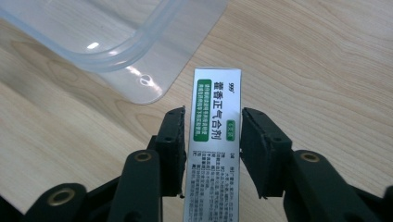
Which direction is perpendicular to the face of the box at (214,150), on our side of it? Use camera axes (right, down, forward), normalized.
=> (-0.03, -0.24, -0.97)
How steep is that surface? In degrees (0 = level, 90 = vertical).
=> 1 degree
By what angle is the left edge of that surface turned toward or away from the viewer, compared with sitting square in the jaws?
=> 2 degrees away
